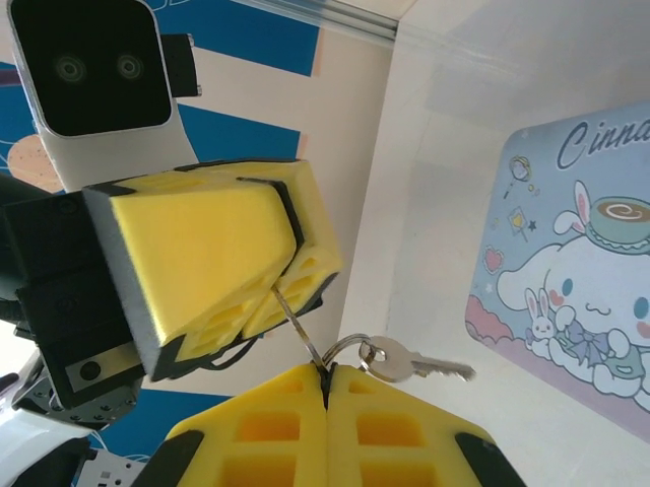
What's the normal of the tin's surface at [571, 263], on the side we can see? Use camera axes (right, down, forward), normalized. (-0.96, -0.16, -0.24)
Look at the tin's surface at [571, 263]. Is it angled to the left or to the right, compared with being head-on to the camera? Left
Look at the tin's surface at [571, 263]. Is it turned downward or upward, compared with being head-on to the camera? Up
